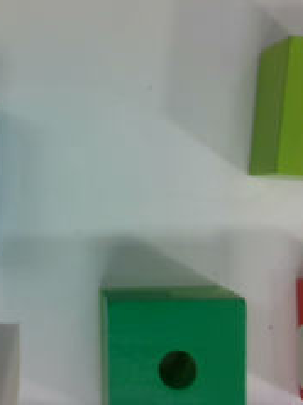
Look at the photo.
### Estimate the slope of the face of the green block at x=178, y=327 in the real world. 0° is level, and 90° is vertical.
1 deg

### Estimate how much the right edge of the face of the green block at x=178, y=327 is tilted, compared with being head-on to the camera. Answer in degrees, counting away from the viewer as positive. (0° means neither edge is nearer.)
15

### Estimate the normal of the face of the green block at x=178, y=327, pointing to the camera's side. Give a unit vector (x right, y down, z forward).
x=0.21, y=0.06, z=-0.98

